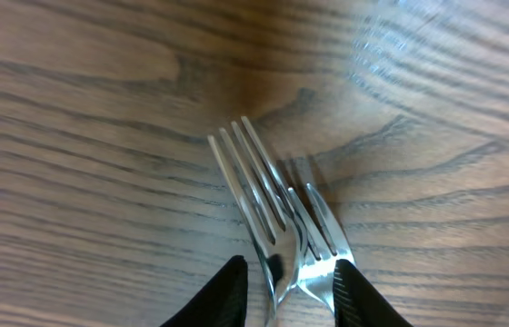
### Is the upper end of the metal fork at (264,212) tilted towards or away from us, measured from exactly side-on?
towards

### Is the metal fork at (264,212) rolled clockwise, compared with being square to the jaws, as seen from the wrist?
no

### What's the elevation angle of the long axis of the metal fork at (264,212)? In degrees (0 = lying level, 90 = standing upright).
3°

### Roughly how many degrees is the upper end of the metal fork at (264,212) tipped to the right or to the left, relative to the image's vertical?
18° left

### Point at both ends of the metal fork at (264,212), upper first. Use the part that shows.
(233,120) and (298,312)

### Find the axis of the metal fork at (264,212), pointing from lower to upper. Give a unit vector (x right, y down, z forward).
(-0.29, -0.90, -0.32)

